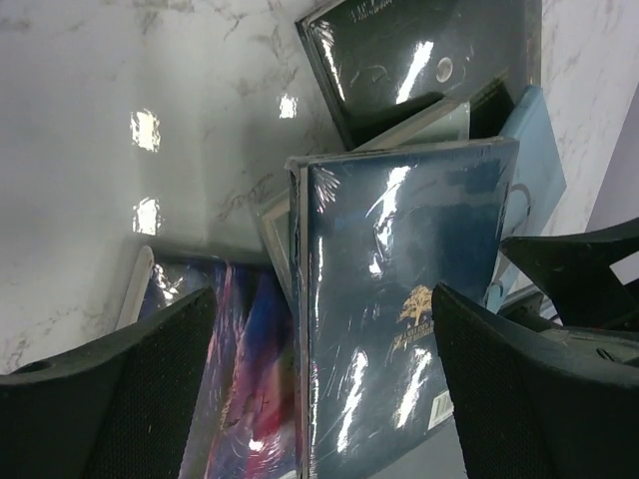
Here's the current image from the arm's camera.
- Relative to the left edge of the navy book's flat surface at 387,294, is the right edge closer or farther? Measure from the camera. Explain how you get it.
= Normal (right, down, forward): x=0.55, y=0.32, z=-0.77
Result: Farther.
